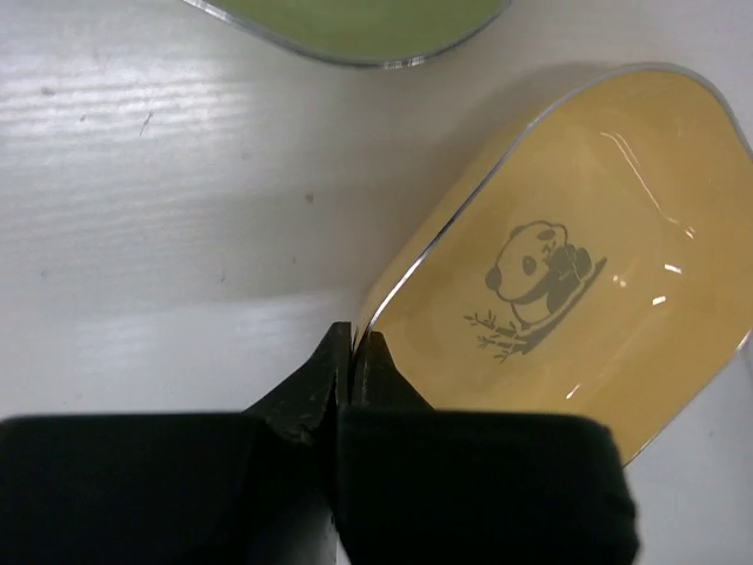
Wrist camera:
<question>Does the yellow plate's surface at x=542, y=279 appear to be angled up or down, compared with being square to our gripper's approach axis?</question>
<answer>Up.</answer>
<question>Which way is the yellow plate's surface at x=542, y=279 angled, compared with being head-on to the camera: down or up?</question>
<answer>Down.</answer>
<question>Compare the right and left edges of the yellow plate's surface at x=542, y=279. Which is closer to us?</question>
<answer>The left edge.</answer>
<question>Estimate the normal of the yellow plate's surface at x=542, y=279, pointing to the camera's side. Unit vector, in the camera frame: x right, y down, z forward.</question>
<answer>x=0.23, y=0.39, z=-0.89</answer>
